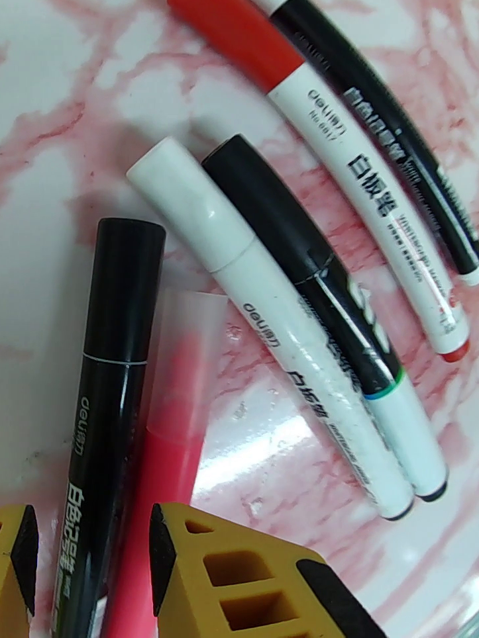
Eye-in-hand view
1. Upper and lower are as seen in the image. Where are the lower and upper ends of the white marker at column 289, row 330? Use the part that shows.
column 400, row 517 and column 149, row 151
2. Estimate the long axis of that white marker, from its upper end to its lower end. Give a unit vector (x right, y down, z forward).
x=0.58, y=0.75, z=0.32
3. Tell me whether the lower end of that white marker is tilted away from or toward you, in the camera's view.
away from me
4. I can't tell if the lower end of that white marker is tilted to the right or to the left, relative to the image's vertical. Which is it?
to the right
